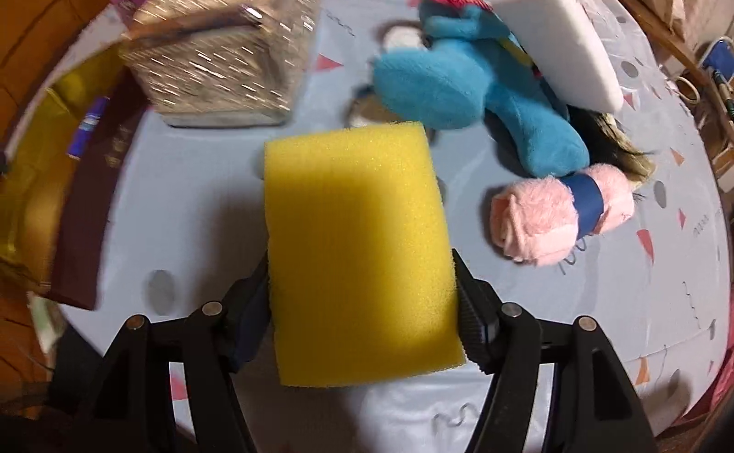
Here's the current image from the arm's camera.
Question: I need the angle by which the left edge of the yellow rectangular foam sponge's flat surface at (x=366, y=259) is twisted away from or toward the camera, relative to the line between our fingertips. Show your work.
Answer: Normal (right, down, forward): x=-0.03, y=-0.17, z=-0.99
Line between the fingertips: x=1.00, y=0.00, z=0.03
Result: 3° away

